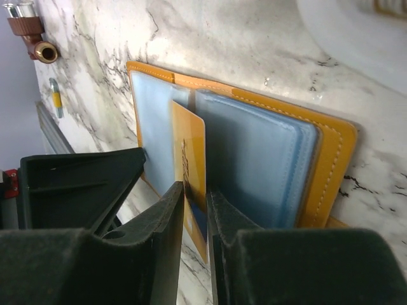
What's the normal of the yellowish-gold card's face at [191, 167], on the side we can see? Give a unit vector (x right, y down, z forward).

(-0.89, 0.19, -0.41)

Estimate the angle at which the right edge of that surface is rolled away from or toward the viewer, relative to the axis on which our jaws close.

63 degrees toward

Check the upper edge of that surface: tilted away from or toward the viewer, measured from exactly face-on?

toward

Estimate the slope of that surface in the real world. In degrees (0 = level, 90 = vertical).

15 degrees

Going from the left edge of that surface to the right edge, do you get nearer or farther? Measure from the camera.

nearer

